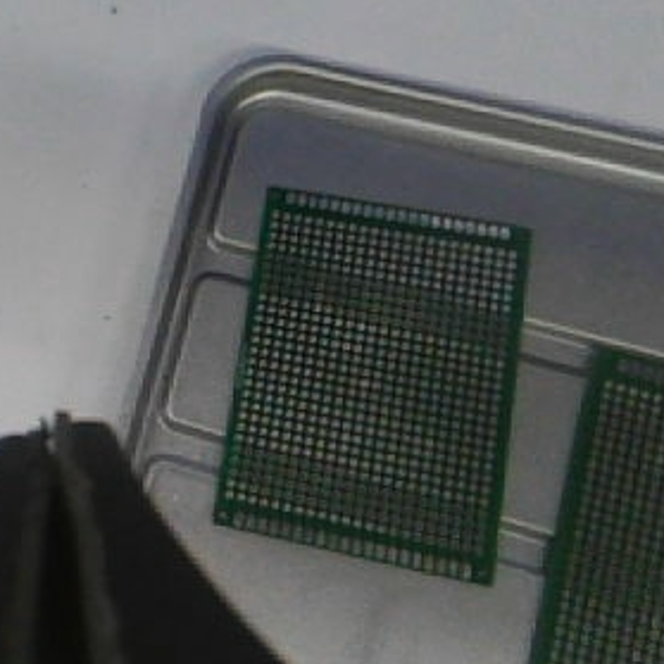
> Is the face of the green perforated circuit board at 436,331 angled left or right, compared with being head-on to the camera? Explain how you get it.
Normal (right, down, forward): x=0.10, y=-0.18, z=-0.98
Result: Right
